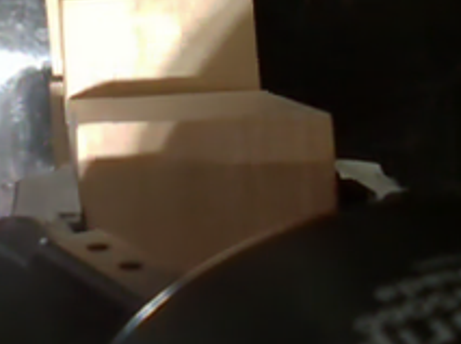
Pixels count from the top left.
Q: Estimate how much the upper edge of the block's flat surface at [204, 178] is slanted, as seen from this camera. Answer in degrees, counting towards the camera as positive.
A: 5
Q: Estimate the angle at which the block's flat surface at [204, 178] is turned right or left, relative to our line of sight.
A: right by 6 deg
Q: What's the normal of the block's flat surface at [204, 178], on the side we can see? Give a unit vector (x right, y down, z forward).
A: [0.12, 0.08, -0.99]
